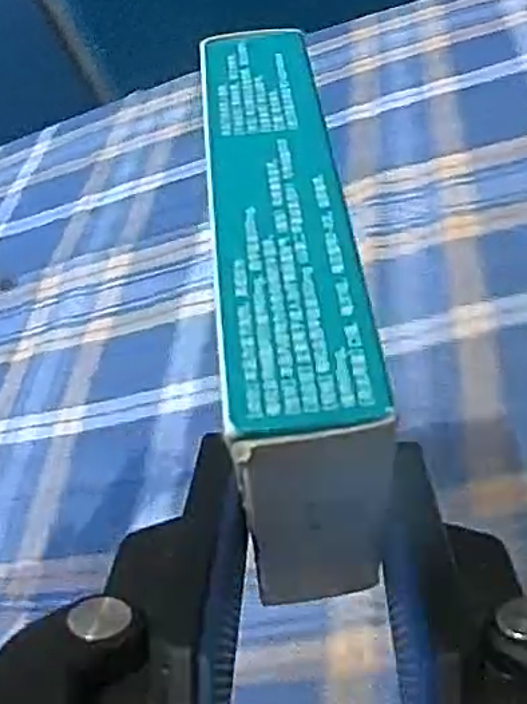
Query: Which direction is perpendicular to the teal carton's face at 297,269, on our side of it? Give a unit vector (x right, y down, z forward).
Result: (-0.13, -0.63, -0.77)
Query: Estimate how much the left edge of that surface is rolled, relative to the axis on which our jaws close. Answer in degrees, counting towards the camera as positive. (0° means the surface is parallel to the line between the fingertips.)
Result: -5
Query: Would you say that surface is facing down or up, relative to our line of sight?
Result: up
